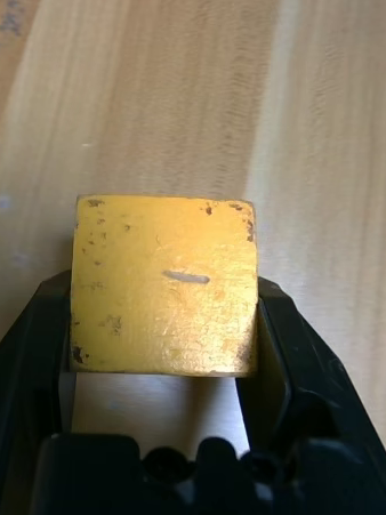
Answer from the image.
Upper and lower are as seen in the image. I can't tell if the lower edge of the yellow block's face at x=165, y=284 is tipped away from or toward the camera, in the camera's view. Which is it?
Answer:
Toward.
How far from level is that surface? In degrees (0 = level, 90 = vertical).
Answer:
2°.
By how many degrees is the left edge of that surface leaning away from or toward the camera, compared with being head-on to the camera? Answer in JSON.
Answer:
{"direction": "toward", "degrees": 7}
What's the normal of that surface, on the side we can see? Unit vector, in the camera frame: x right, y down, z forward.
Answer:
x=0.18, y=-0.24, z=-0.95
